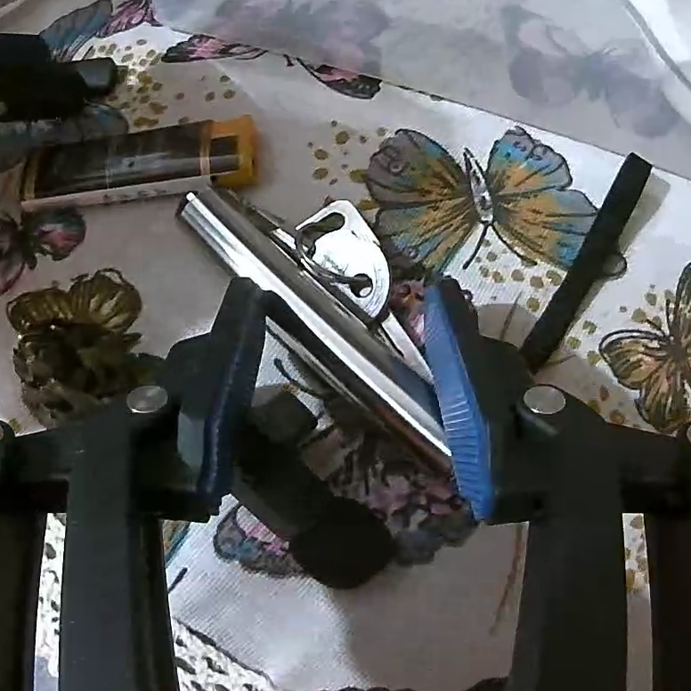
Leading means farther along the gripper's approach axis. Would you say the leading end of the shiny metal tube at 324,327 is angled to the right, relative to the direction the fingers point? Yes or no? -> No
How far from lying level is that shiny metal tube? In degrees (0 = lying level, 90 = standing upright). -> 0 degrees
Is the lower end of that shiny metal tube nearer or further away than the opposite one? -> Nearer
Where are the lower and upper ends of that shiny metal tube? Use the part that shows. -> 456,463 and 199,183
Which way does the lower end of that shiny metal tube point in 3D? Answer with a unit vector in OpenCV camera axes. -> [0.65, 0.71, -0.27]
